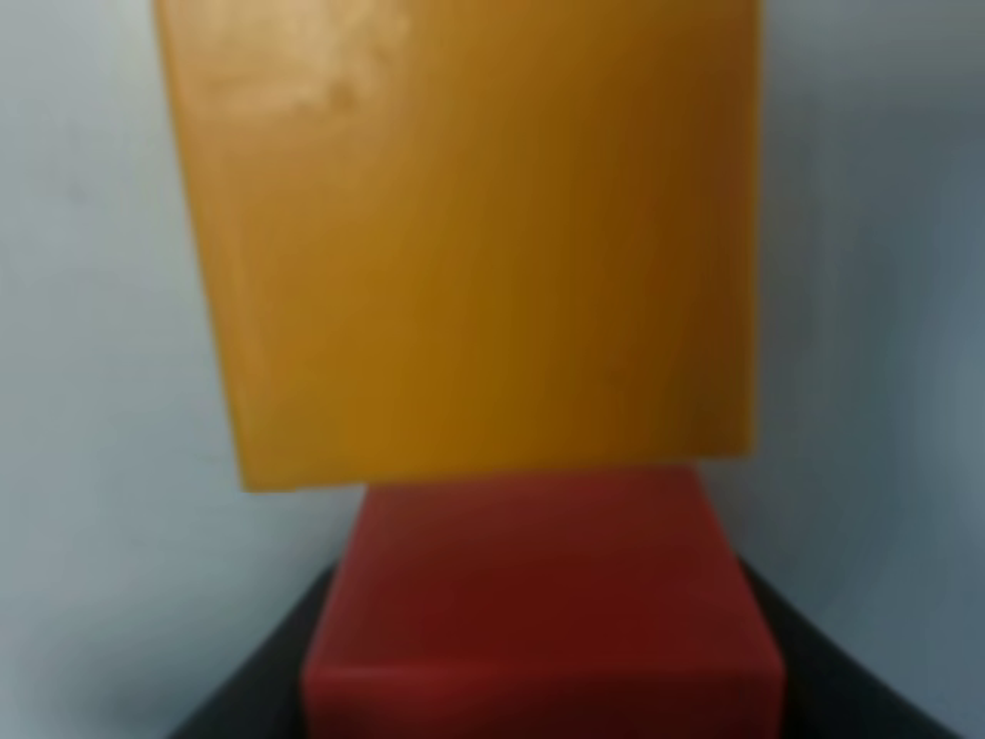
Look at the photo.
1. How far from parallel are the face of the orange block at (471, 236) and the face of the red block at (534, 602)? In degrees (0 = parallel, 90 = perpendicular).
78°
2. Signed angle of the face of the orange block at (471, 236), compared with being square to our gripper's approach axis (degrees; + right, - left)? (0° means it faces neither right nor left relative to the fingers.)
2
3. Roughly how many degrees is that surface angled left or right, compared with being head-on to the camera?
1° right
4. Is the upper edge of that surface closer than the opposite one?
yes
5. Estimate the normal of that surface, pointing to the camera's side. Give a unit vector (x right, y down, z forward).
[0.03, 0.31, -0.95]
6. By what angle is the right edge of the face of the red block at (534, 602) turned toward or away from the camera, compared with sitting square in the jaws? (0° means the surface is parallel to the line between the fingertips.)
1° toward the camera
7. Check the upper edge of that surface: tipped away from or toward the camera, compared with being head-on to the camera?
away from the camera
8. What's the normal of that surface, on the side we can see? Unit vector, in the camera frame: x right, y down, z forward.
[-0.02, -0.86, -0.50]
